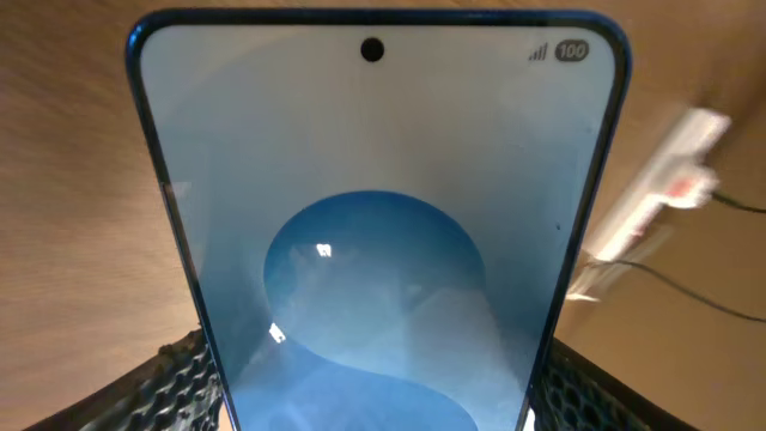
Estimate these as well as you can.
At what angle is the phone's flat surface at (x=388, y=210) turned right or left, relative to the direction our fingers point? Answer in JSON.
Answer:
{"direction": "left", "degrees": 2}
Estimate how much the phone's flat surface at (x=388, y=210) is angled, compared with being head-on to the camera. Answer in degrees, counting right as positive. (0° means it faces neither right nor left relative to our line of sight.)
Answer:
-1
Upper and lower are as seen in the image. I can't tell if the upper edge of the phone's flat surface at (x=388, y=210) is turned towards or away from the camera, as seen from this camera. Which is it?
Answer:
towards
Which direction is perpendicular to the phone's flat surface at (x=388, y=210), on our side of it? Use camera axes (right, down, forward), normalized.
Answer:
x=-0.03, y=0.43, z=-0.90
